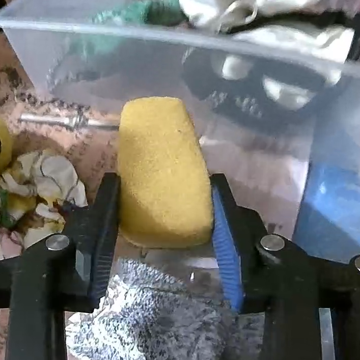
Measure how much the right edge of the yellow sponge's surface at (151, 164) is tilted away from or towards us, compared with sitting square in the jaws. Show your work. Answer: Normal (right, down, forward): (-0.02, -0.56, -0.83)
Line between the fingertips: (1.00, 0.00, 0.06)
Result: Towards by 4°.
